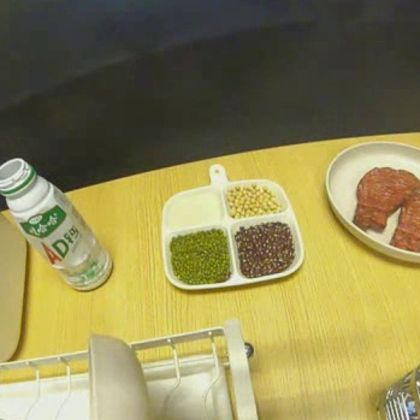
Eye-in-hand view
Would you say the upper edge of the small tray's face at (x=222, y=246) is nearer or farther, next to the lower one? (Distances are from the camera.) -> Farther.
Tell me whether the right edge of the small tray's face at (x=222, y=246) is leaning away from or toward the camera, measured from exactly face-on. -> Toward the camera.
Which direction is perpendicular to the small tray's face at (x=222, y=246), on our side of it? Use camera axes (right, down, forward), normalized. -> [-0.15, -0.67, -0.72]
